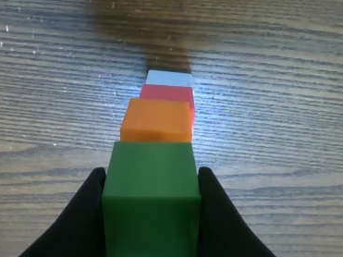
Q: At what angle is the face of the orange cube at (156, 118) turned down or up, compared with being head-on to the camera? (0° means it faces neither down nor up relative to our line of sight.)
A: Up by 55 degrees
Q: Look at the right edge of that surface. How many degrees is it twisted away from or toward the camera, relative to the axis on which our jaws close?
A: Away from the camera by 1 degree
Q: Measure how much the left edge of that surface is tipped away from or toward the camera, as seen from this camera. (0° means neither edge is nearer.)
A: Toward the camera by 5 degrees
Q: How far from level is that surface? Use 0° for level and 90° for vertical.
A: 83 degrees
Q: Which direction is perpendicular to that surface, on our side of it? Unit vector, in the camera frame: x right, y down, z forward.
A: x=0.08, y=-0.80, z=-0.59
